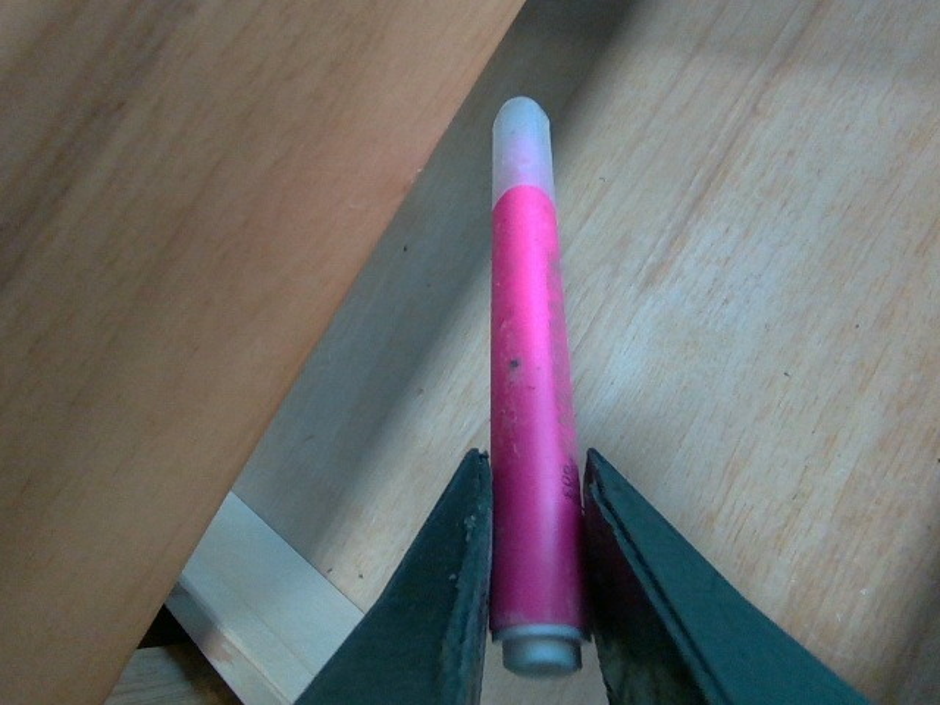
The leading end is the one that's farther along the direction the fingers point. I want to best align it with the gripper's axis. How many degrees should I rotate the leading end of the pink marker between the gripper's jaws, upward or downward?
Turn it 25° down.

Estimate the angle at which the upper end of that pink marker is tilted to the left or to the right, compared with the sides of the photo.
3° left.

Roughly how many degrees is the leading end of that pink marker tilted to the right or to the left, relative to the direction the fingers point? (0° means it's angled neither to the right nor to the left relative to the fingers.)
1° right.

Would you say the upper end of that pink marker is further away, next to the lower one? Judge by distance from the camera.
Yes.

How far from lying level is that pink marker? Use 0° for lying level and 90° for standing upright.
14°.

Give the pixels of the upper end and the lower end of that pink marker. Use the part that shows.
[518, 97] and [545, 675]

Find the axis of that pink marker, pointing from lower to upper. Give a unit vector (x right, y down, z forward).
(0.02, -0.81, 0.58)

